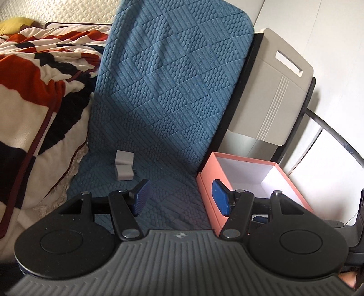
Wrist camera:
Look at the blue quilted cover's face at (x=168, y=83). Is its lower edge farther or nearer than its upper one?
Farther
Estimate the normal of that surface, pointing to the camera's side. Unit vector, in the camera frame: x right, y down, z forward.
[0.14, 0.51, -0.85]
